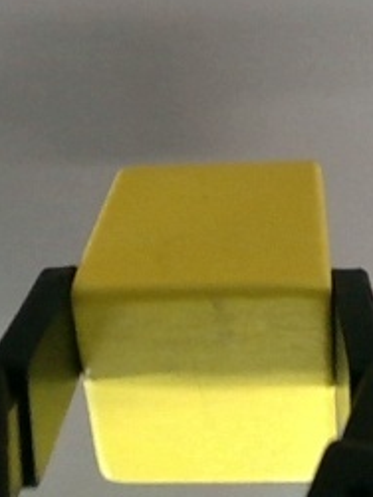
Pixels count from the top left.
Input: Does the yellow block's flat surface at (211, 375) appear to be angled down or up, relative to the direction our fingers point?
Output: Down.
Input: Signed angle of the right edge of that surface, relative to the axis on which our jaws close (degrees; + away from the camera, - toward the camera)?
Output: -5
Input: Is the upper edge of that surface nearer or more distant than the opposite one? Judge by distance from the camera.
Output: Nearer.
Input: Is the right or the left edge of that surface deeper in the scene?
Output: Left.
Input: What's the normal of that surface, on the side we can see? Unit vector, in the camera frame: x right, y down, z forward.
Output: [-0.14, 0.56, -0.82]
